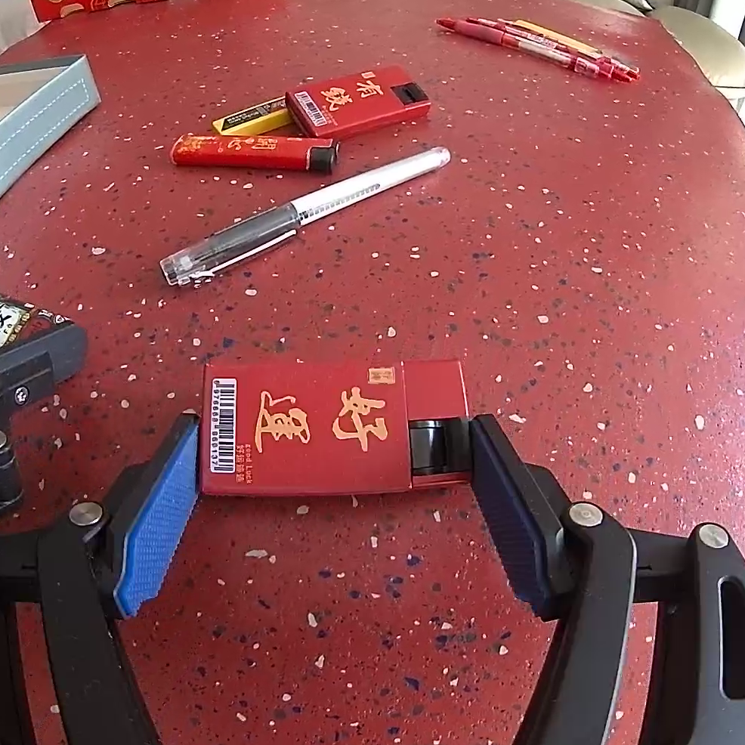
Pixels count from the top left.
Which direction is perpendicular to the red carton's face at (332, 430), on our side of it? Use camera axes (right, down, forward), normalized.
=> x=0.09, y=-0.30, z=-0.95
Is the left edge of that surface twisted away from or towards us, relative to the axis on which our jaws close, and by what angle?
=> towards by 1 deg
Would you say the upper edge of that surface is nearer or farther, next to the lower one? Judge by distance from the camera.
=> farther
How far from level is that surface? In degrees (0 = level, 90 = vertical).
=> 11 deg
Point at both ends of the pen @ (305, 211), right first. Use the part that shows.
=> (448, 150) and (165, 279)
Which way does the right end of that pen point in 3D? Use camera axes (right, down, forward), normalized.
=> x=0.79, y=-0.51, z=0.34
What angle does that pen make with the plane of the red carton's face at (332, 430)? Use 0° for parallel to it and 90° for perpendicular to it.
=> 5 deg
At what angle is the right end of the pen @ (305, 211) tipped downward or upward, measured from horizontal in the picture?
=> up by 24 deg
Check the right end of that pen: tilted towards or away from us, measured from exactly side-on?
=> away
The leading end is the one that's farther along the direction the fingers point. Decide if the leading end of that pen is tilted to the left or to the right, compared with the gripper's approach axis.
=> right
